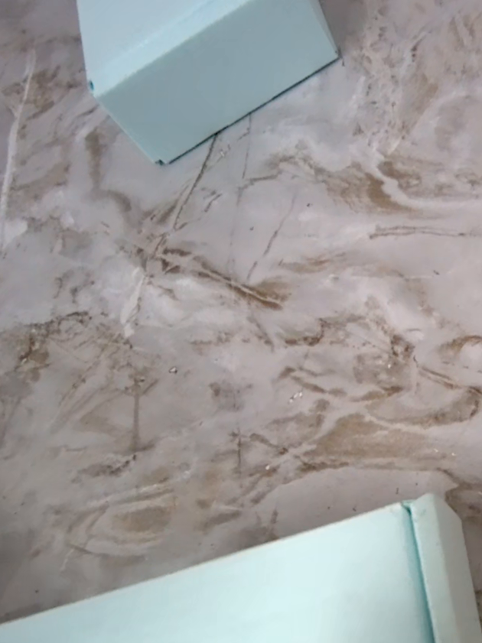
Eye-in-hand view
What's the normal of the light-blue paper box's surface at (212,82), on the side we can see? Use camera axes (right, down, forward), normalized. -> (0.19, 0.80, -0.56)
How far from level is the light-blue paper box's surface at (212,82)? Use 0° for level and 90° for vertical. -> 84 deg.
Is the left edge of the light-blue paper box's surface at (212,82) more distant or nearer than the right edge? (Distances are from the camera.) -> Nearer.
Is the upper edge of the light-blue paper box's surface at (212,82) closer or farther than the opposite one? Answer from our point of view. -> Closer.
